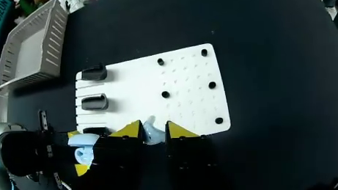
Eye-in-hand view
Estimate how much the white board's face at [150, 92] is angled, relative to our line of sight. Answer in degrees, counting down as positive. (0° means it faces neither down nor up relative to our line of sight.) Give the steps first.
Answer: Normal (right, down, forward): (-0.16, -0.13, -0.98)
Result: -8
